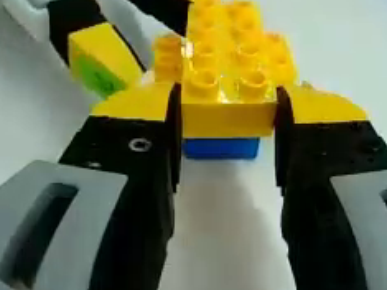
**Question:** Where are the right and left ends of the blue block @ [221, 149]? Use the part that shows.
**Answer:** [259, 148] and [183, 148]

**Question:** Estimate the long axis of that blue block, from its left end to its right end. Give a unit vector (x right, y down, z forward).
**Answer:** [1.00, 0.02, 0.03]

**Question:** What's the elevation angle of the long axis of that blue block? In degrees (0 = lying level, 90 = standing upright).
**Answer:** 1°.

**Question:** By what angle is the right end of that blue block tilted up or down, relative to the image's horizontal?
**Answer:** 0°.

